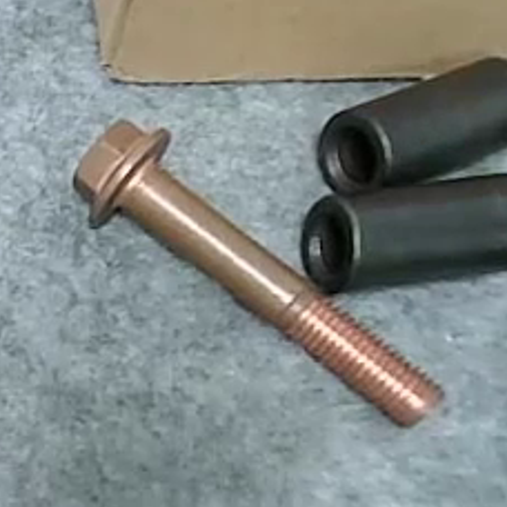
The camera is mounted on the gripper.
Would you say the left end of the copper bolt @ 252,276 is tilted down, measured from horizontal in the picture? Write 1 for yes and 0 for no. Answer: 0
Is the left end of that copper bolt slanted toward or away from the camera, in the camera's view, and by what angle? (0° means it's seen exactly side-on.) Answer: 4° away
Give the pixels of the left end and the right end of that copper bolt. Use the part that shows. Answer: 90,147 and 427,414
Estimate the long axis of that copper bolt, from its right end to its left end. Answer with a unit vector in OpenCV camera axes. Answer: [-0.76, -0.64, 0.08]
